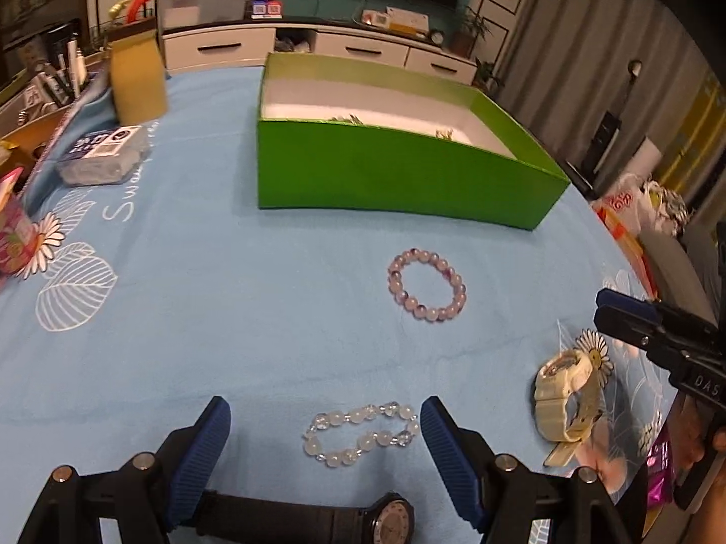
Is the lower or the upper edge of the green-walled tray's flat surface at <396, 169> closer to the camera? upper
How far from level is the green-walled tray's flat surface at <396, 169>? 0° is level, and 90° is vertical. 90 deg
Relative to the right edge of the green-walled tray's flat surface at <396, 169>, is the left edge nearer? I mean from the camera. yes
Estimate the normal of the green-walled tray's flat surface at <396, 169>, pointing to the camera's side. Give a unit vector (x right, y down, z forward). [0.18, 0.81, -0.56]
